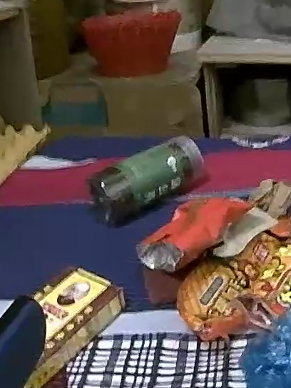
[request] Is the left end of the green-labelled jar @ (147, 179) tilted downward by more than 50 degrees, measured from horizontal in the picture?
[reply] No.
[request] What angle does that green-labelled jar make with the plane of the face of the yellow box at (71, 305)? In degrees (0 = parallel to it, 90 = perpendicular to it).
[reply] 4 degrees.
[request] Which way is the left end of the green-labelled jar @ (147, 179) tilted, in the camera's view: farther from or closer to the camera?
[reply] Closer.
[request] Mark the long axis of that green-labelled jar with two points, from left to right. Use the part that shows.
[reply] (95, 207) and (201, 152)
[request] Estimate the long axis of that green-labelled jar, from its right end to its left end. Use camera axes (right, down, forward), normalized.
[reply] x=-0.77, y=0.42, z=-0.49
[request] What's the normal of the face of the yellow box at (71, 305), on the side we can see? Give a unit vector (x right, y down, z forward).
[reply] x=-0.09, y=-0.87, z=-0.48
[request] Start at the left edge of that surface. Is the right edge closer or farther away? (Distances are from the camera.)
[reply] Closer.
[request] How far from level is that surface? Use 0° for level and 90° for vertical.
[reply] 2 degrees.
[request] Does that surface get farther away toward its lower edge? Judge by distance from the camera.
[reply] No.
